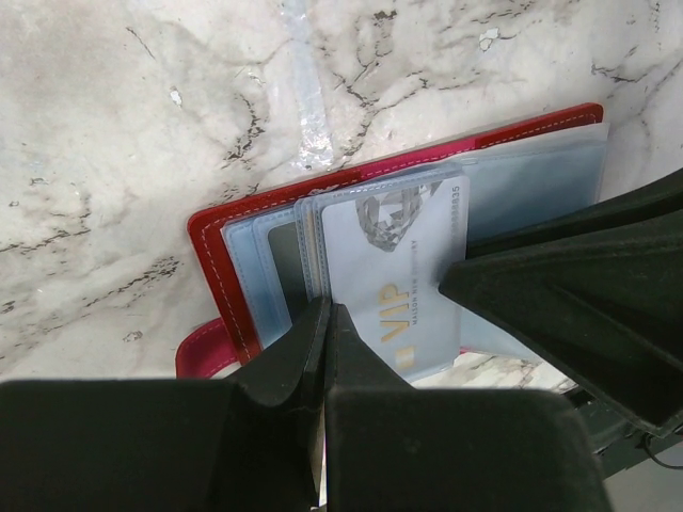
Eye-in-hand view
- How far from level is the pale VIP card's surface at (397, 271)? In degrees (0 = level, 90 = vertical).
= 2°
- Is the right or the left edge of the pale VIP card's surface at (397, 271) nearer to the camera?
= left
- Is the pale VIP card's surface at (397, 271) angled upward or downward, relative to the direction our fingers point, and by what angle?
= up by 21°
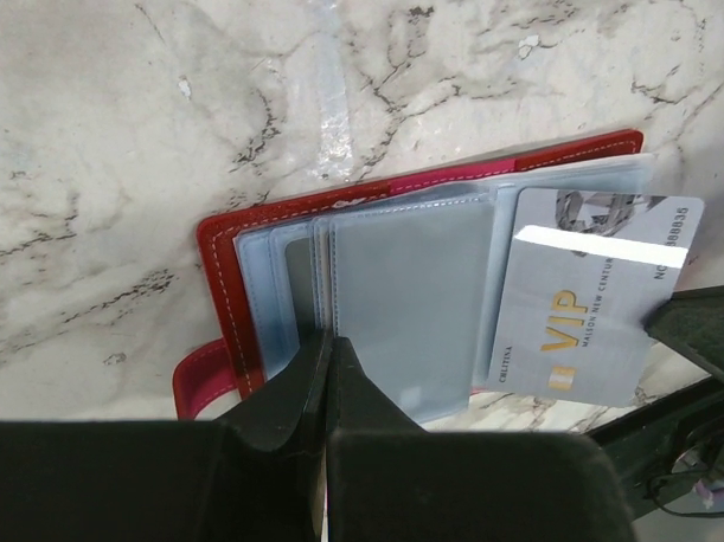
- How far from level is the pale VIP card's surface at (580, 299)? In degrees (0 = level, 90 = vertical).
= 34°
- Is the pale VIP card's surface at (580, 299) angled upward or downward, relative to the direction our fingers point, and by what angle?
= up by 23°
